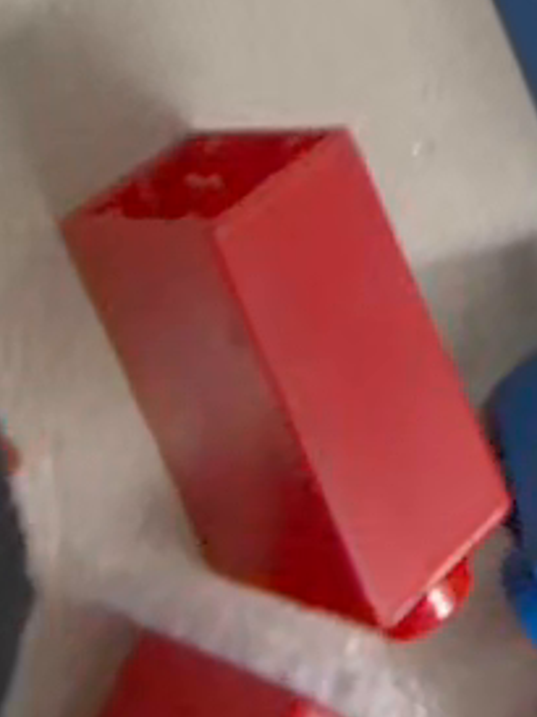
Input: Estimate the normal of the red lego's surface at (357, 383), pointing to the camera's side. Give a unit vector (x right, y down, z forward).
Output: [0.47, 0.09, -0.88]
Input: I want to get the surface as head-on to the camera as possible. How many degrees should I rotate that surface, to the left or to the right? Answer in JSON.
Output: {"turn": "left", "degrees": 31}
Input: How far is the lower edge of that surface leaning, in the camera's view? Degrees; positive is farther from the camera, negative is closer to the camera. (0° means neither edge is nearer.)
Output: 7
